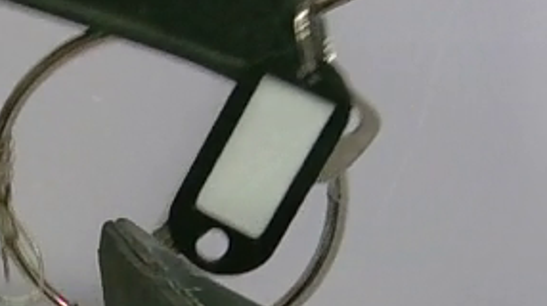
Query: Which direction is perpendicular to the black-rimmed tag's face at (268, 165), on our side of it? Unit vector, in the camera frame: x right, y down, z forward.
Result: (0.31, -0.07, -0.95)
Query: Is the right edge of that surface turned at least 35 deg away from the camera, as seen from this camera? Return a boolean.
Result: False
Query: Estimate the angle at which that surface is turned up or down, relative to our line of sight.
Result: Up by 4 deg
